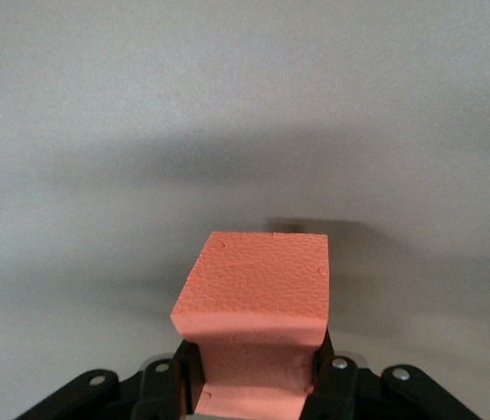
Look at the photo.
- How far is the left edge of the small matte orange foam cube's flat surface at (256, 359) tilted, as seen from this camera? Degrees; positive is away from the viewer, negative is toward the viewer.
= 10
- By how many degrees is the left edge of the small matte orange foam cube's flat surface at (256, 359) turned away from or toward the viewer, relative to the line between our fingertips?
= 4° away from the viewer
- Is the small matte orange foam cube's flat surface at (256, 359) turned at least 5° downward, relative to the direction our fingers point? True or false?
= True
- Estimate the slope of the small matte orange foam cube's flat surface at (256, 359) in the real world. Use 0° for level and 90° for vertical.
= 15°
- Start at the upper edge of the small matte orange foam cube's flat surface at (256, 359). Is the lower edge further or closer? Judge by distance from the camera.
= Further
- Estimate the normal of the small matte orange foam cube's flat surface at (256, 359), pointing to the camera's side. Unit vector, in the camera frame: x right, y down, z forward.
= x=-0.15, y=0.45, z=-0.88
